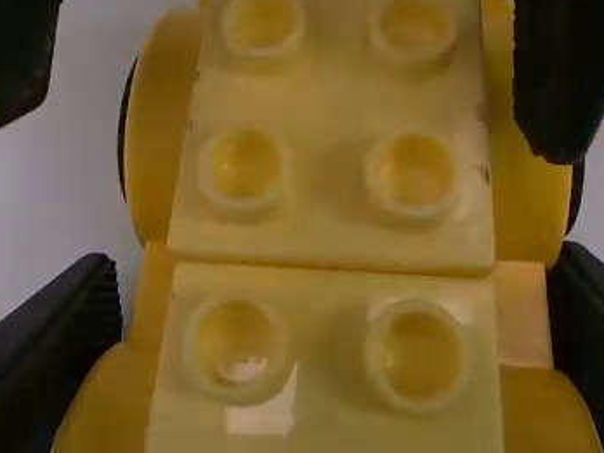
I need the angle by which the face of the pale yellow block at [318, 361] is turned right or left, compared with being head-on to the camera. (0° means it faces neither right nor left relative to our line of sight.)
left by 2 degrees
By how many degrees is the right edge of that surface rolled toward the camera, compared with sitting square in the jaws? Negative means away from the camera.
1
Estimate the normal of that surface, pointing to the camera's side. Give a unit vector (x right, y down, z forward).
[-0.06, -0.18, -0.98]
